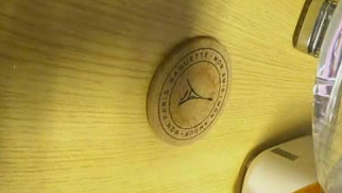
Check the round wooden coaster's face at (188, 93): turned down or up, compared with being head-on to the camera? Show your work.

Normal (right, down, forward): x=0.68, y=0.30, z=-0.67
Result: Down.

